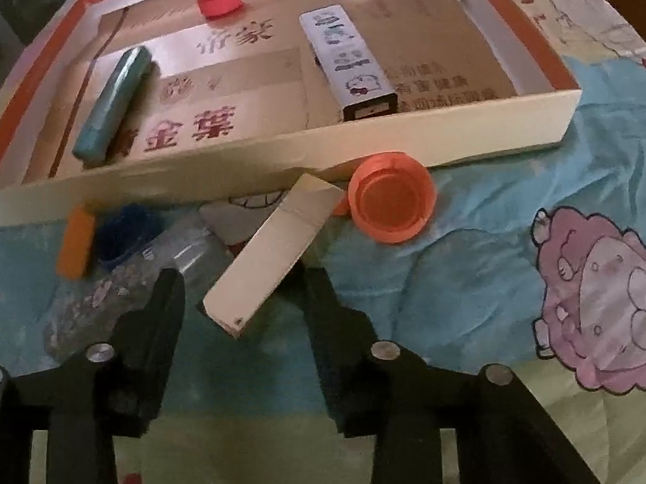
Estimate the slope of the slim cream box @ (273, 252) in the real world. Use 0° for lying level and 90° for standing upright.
5°
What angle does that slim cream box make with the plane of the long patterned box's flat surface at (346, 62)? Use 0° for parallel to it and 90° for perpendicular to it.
7°
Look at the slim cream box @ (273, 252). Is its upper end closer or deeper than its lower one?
Deeper
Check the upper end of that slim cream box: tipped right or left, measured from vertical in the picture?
Right
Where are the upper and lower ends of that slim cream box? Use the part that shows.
(328, 179) and (216, 324)
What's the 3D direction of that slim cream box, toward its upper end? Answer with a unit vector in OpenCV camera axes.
[0.53, -0.76, 0.37]
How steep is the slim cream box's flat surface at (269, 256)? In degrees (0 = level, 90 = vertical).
15°
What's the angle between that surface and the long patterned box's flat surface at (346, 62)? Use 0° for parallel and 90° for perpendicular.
15°
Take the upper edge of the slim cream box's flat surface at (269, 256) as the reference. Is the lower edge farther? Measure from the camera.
No
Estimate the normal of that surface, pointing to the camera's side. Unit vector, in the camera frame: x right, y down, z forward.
[0.13, -0.36, -0.92]
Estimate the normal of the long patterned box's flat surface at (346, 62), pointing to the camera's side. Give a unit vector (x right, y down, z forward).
[-0.14, -0.38, -0.92]
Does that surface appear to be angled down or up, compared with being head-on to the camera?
Up
